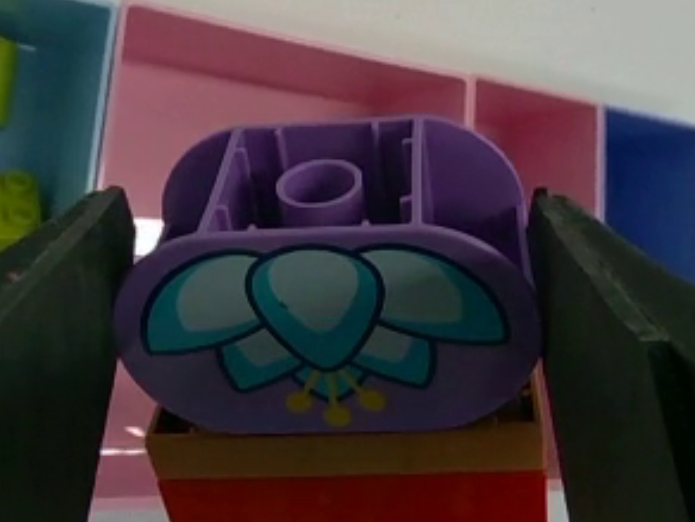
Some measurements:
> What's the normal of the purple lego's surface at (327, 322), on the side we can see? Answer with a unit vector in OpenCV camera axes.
[-0.05, 0.58, -0.81]
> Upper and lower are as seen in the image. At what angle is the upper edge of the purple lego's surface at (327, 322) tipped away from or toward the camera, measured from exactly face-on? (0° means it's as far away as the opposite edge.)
toward by 39 deg
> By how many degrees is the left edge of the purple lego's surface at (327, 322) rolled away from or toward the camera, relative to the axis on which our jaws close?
away by 2 deg
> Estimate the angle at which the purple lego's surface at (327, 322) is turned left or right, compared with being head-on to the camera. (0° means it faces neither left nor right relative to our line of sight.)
left by 5 deg
